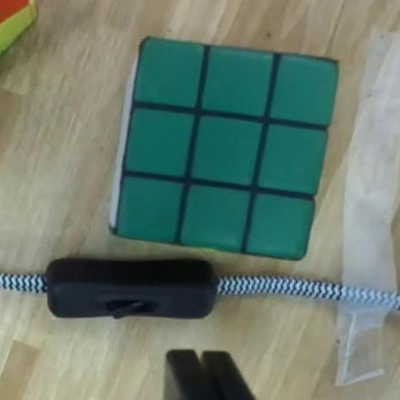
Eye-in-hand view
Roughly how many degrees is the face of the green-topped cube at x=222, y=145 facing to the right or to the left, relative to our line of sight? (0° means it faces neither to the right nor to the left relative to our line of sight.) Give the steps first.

Normal (right, down, forward): [0.20, -0.02, -0.98]
Result: right by 13 degrees

